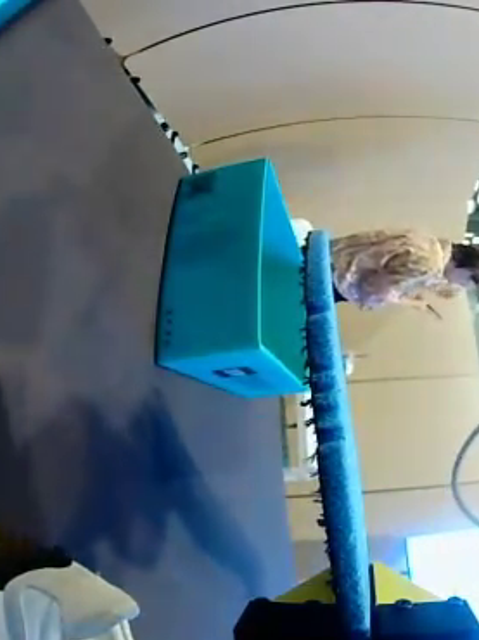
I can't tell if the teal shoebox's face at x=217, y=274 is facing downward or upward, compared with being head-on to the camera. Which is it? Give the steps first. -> Normal (right, down, forward): [-0.36, -0.31, -0.88]
Result: up
